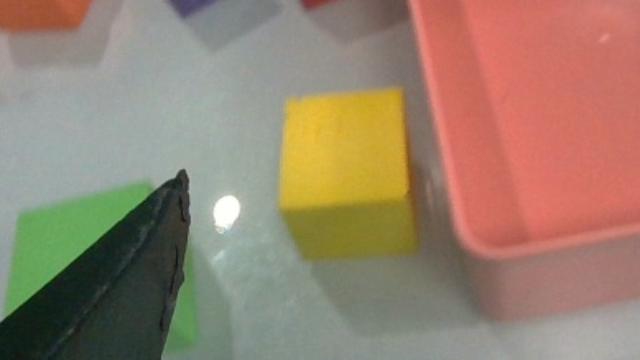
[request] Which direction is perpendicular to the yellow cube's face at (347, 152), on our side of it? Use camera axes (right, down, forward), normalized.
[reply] (-0.21, -0.46, -0.86)
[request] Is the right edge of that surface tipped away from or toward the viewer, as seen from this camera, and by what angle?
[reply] 11 degrees toward
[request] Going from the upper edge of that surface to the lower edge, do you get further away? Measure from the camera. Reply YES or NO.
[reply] NO
